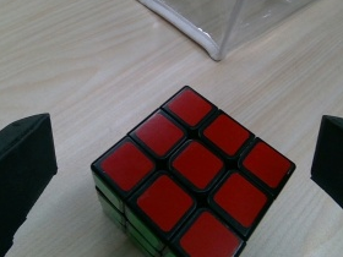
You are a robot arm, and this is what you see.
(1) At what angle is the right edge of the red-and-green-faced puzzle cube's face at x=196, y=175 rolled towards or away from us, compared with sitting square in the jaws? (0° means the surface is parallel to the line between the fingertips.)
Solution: away from us by 3°
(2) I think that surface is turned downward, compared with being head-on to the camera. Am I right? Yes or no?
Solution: no
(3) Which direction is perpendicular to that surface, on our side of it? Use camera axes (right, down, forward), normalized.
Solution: (0.09, -0.48, -0.87)
